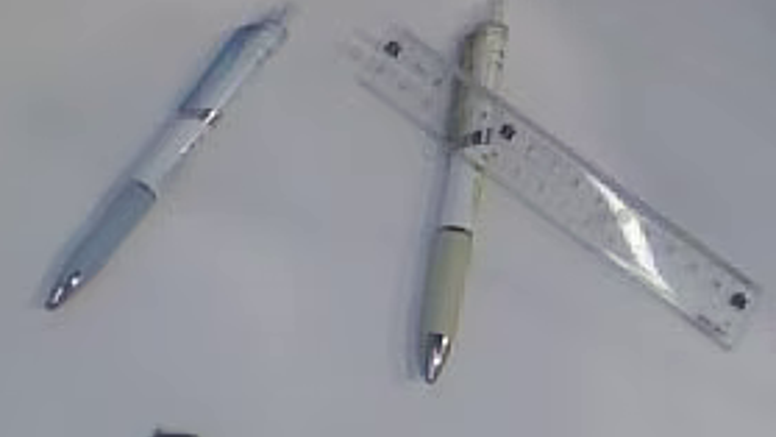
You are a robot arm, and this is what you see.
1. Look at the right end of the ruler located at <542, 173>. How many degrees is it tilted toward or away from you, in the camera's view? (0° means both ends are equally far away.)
Away by 13°.
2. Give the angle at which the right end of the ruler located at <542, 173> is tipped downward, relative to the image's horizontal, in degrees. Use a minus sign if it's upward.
36
